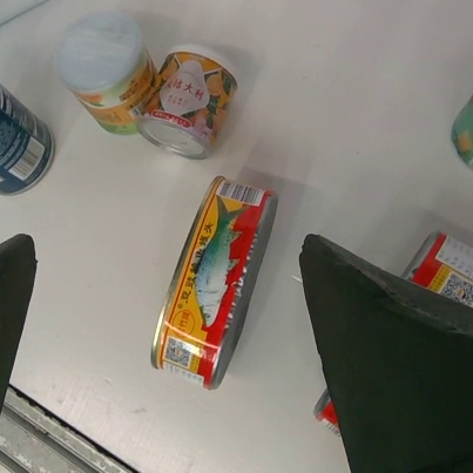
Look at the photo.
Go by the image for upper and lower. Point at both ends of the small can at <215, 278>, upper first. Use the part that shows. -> <248, 183> and <180, 377>
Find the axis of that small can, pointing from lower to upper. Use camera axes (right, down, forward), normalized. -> (0.32, -0.93, 0.15)
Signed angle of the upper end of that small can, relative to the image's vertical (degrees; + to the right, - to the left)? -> 19
